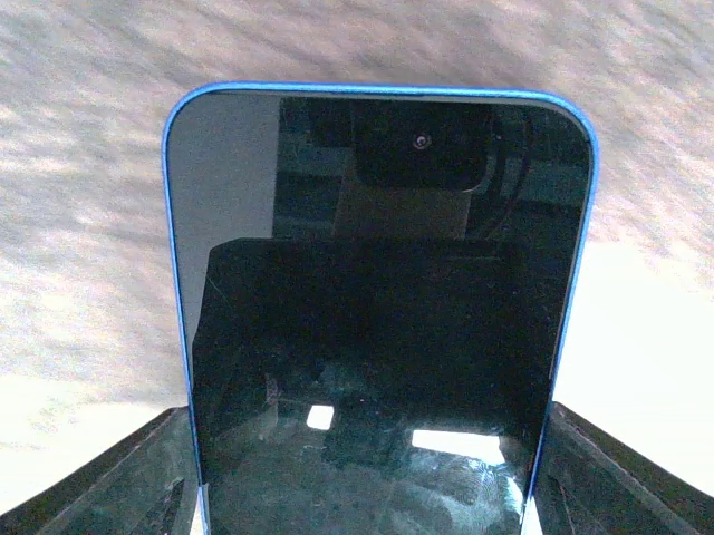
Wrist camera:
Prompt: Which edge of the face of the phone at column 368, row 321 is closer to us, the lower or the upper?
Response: The upper edge.

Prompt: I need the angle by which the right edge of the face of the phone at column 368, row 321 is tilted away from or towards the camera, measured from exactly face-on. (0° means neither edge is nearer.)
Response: 2° towards the camera.

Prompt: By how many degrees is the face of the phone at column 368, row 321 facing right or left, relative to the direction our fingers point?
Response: 2° left.

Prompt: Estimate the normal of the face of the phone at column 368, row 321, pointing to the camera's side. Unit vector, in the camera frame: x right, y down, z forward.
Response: x=-0.05, y=0.25, z=-0.97

